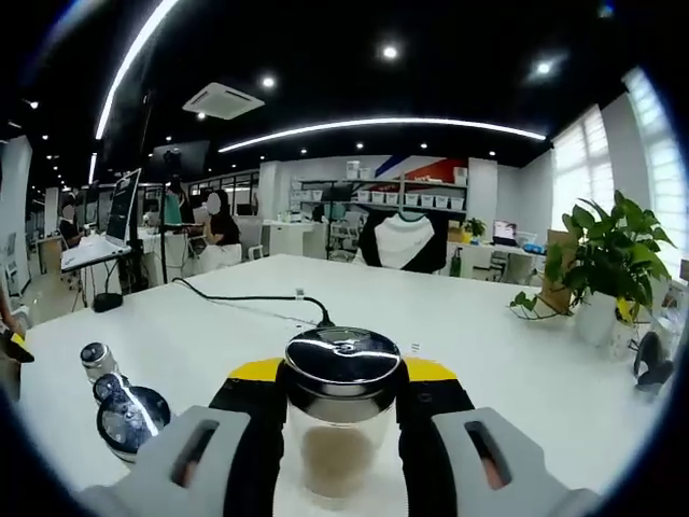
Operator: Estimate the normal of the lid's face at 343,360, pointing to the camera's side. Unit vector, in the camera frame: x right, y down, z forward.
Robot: [0.04, -0.98, -0.20]
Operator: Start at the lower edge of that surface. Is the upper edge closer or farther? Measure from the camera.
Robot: farther
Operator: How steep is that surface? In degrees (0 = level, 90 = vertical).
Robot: 1°
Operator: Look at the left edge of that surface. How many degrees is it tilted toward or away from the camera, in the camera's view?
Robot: 4° toward the camera
